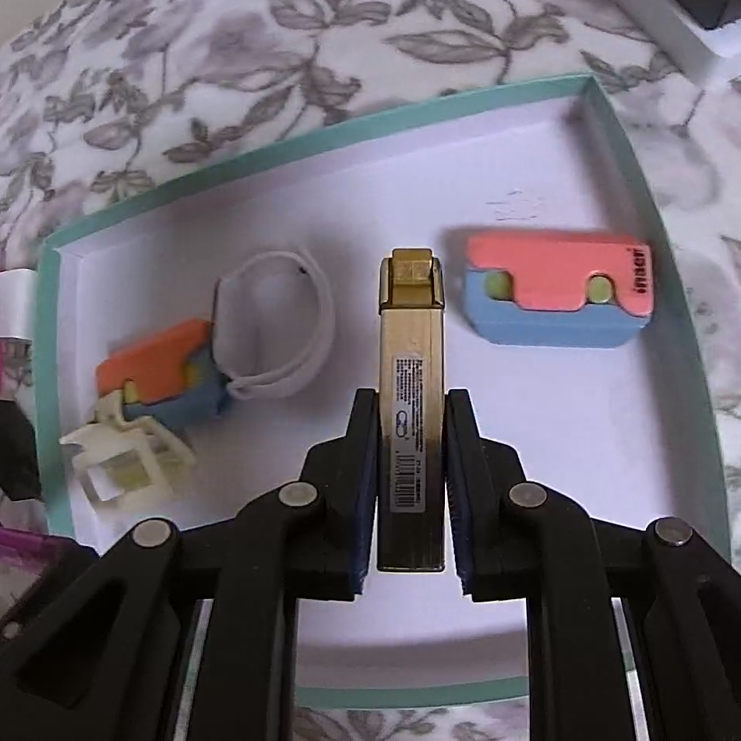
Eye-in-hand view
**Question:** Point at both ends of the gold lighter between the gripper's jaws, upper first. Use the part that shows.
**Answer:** (411, 248) and (409, 571)

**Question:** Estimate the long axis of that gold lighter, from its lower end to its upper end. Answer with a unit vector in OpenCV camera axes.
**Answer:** (0.03, -0.99, 0.16)

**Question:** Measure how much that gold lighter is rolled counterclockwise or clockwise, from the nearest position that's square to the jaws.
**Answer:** 0 deg

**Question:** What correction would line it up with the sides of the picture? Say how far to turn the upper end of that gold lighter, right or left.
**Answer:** 0 deg

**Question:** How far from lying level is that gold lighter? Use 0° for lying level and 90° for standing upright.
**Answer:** 5 deg

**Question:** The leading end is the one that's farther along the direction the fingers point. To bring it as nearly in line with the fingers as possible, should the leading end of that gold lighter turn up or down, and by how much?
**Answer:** Turn it down by 55 deg

